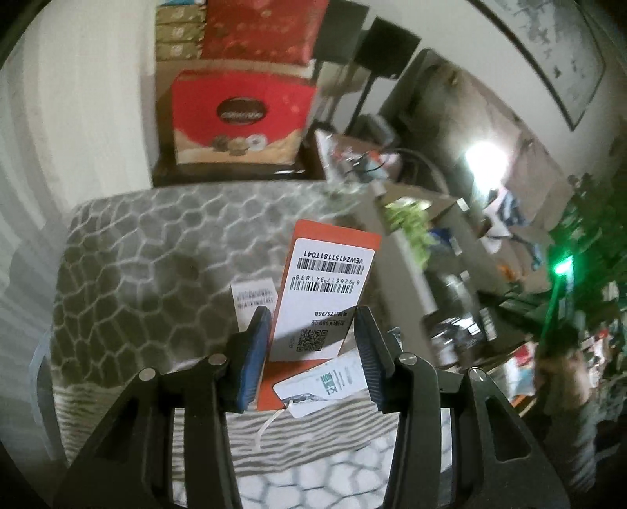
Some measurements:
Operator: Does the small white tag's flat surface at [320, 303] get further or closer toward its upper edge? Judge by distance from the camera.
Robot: Closer
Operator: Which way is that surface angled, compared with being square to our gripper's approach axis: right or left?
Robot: Right
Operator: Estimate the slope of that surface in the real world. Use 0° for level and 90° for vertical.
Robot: 41 degrees
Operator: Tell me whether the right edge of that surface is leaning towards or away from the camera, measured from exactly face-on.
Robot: Away
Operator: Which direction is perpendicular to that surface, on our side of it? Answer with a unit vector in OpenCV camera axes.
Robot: (0.24, 0.14, -0.96)
